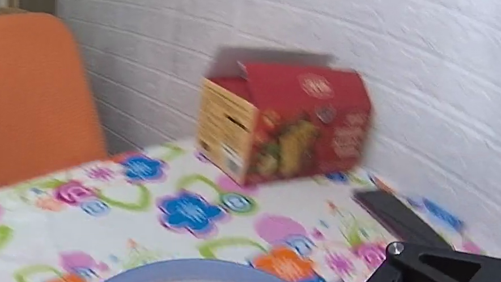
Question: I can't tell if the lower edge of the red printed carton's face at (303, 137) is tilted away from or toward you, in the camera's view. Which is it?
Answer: Away from me.

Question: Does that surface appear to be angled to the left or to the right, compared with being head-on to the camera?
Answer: To the right.

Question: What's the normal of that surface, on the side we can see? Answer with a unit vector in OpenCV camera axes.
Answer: (0.57, 0.39, -0.73)

